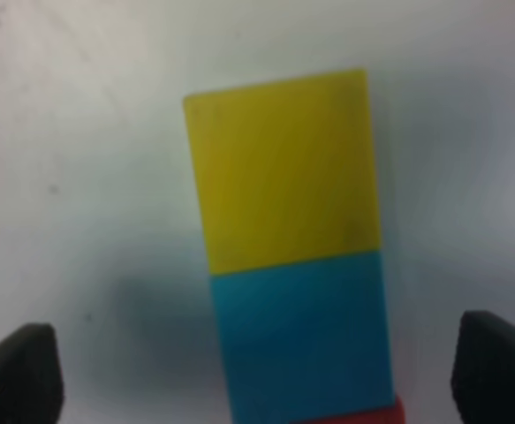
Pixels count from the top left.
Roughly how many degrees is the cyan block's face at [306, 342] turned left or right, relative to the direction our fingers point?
3° right
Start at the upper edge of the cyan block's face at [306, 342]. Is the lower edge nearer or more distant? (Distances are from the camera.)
more distant
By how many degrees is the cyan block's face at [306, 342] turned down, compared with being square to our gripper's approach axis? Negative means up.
-11
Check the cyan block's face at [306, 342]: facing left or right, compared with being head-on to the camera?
right
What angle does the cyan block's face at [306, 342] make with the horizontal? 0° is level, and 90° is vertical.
3°
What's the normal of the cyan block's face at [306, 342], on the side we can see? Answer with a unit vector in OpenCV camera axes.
(0.11, 0.19, -0.98)
